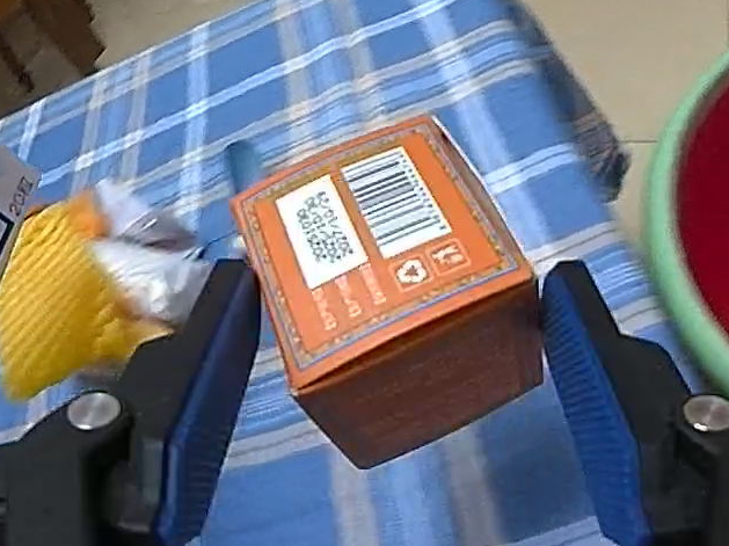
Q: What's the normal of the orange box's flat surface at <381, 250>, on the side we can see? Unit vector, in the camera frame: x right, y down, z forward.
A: x=-0.24, y=-0.49, z=-0.84
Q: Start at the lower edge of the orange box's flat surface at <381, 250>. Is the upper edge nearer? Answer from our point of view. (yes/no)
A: no
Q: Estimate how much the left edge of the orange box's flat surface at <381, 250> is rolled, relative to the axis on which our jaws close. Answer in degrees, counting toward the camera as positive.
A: -12
